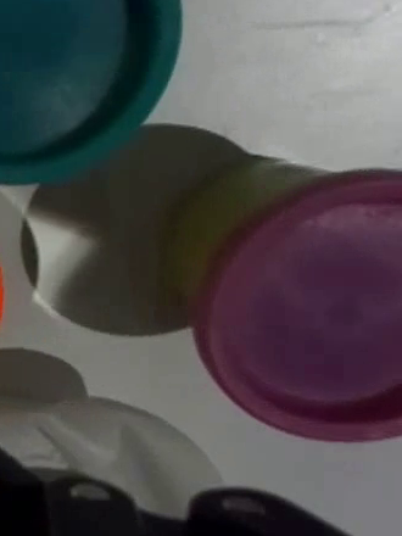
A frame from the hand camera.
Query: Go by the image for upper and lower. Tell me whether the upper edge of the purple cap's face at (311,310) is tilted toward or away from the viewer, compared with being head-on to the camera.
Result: Toward the viewer
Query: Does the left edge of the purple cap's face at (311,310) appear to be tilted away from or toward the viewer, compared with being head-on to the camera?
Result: Toward the viewer
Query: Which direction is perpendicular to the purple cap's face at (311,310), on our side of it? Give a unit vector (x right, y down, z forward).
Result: (0.32, 0.27, -0.91)
